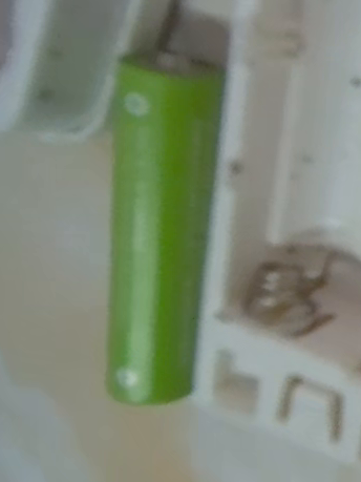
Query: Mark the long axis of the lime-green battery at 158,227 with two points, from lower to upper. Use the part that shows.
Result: 147,404 and 169,54
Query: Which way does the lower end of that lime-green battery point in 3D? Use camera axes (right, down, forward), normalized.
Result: (-0.04, 0.91, 0.41)
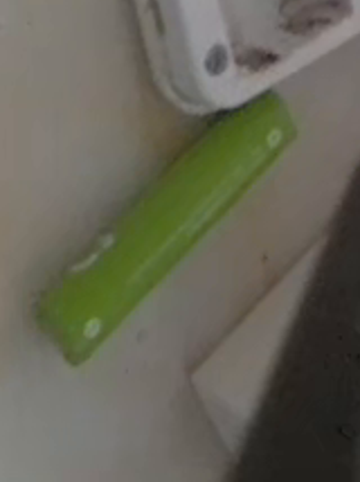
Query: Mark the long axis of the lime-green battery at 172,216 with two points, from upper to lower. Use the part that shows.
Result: 284,102 and 52,340
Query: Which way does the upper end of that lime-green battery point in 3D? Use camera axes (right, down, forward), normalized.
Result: (0.74, -0.65, 0.19)
